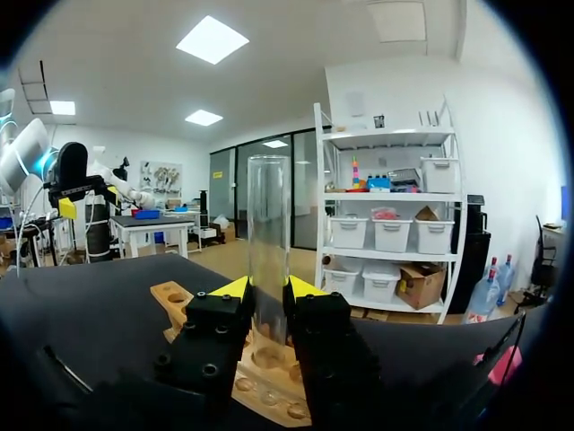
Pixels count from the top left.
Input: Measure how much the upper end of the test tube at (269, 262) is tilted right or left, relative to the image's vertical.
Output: 1 deg right.
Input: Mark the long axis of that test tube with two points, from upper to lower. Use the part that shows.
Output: (272, 156) and (267, 367)
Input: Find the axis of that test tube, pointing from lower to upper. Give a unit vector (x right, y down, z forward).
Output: [0.03, -1.00, -0.04]
